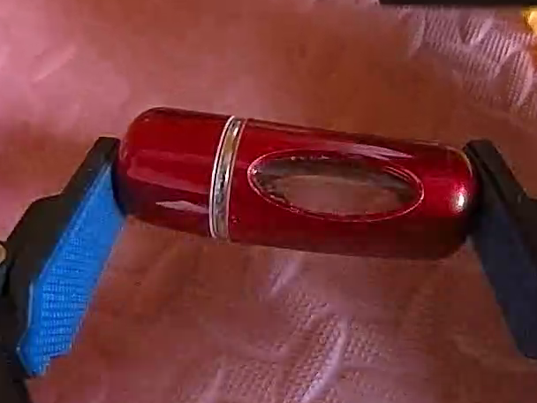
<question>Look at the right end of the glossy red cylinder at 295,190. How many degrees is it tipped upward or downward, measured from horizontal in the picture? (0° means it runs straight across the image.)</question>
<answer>7° down</answer>
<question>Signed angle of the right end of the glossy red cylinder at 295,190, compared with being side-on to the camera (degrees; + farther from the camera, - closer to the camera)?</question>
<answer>-2</answer>
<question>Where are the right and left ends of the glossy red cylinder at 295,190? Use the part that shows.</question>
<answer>476,204 and 116,162</answer>
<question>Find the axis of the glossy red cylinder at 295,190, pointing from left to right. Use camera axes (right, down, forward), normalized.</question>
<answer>x=0.99, y=0.13, z=-0.08</answer>
